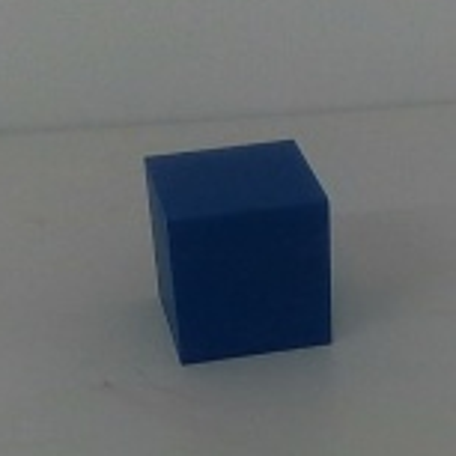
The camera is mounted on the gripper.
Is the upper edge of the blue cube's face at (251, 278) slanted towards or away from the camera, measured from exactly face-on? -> Towards.
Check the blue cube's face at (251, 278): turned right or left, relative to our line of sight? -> Right.
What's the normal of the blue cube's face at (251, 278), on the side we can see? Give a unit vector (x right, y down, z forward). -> x=0.18, y=0.46, z=-0.87
